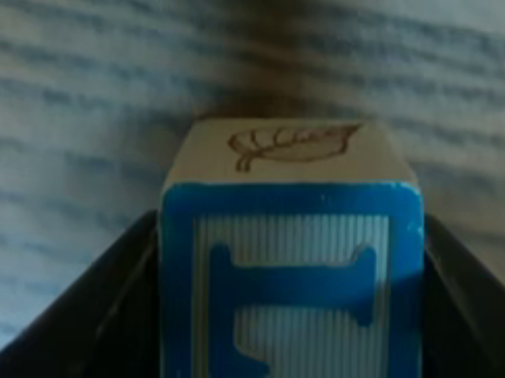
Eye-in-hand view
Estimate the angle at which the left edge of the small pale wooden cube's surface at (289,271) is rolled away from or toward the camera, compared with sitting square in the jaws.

toward by 1°

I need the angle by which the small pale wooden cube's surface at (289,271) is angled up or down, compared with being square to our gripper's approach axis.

up by 21°

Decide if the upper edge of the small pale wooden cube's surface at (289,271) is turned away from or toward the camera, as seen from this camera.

toward

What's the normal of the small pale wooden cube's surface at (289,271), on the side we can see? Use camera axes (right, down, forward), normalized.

[-0.03, 0.33, -0.94]

